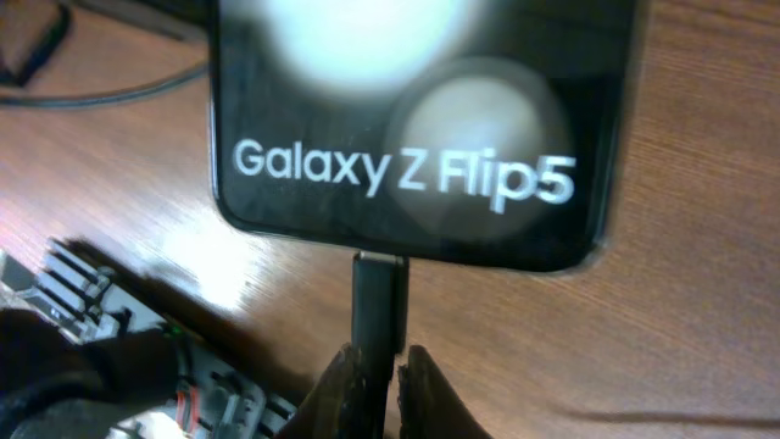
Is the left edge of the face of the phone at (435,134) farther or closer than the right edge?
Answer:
farther
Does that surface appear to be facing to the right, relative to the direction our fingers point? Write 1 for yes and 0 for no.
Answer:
0
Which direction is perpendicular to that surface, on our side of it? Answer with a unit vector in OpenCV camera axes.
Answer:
[-0.31, 0.14, -0.94]
